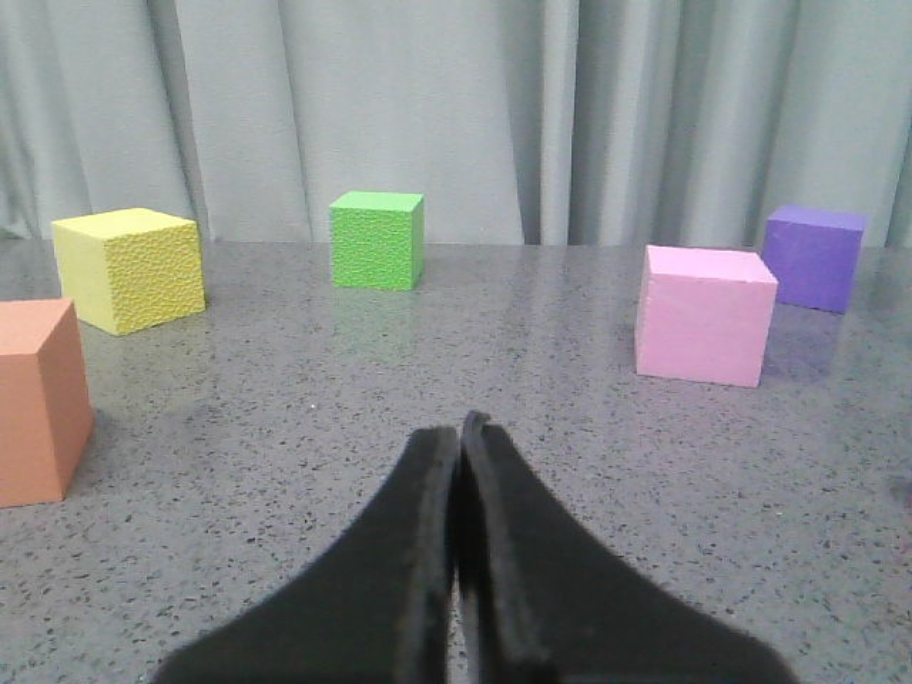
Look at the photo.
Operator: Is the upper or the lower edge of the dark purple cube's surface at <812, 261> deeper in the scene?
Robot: Lower
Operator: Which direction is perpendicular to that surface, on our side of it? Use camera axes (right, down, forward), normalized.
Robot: [-0.53, 0.32, -0.79]
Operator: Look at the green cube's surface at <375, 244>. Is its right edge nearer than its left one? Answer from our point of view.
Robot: Yes
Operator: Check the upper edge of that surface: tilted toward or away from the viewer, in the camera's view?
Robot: Toward
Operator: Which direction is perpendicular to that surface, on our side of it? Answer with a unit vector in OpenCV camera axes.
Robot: [-0.09, 0.40, -0.91]
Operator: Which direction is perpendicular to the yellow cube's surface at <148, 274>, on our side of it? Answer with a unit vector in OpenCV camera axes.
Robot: [0.79, 0.26, -0.55]
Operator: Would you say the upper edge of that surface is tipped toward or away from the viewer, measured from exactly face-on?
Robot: Toward
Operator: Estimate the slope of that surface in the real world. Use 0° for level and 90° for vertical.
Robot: 90°
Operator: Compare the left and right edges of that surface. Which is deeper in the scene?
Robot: Right
